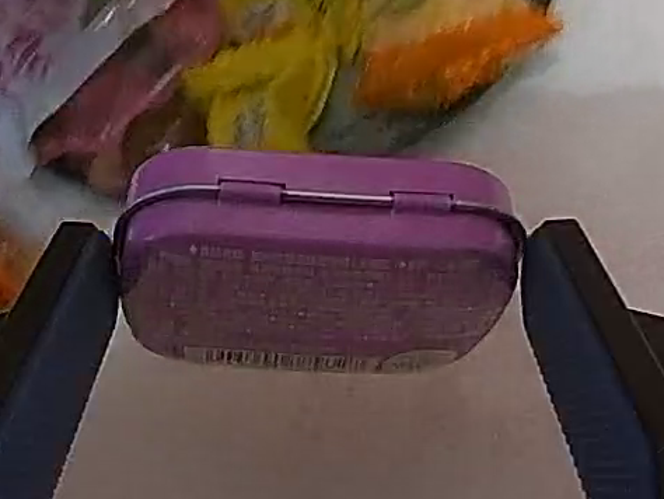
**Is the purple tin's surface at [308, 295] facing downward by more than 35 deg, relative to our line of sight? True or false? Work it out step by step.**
Normal (right, down, forward): x=0.03, y=0.73, z=-0.68
Result: True.

